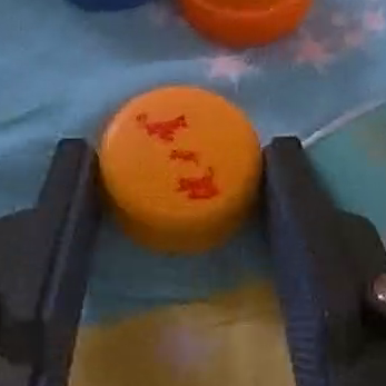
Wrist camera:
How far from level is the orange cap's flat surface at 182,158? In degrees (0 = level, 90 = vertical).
3°
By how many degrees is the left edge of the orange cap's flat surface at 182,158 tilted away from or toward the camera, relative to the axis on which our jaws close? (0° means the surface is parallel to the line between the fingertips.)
2° away
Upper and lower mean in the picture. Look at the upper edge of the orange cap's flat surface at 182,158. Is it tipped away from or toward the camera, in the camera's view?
Away
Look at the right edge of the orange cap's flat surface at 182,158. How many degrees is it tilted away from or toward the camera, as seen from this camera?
1° toward
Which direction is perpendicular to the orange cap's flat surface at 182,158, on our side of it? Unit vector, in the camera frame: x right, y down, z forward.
x=0.00, y=-0.42, z=-0.91
